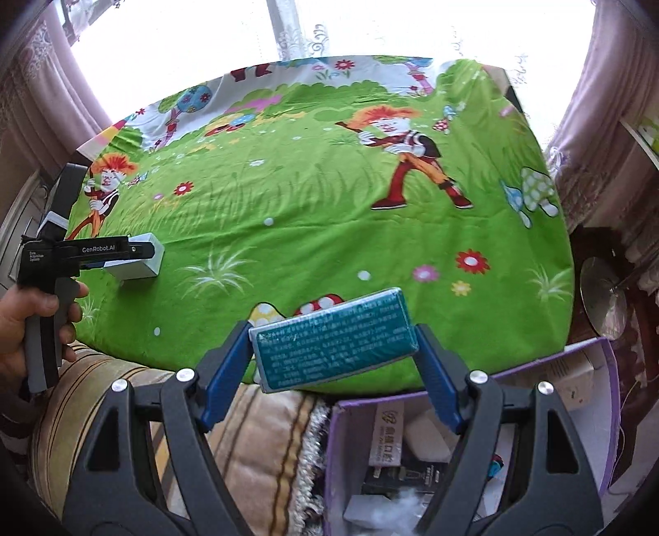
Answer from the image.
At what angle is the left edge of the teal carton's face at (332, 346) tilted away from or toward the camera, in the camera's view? 6° away from the camera
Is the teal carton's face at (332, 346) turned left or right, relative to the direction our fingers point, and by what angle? 6° left
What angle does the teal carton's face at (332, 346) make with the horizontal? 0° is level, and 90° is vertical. 15°
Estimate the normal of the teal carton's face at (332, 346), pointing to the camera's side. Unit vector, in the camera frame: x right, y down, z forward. x=-0.11, y=-0.23, z=-0.97
